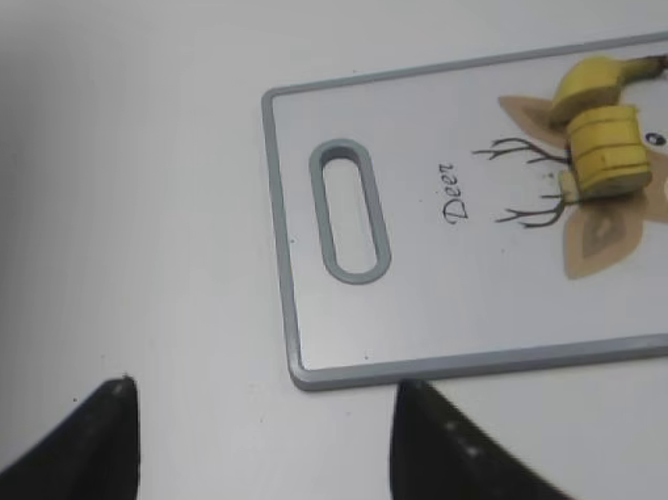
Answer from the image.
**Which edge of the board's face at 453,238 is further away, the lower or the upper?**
upper

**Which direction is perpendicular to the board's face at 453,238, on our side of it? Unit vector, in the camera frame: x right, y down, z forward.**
x=0.01, y=-0.53, z=-0.85

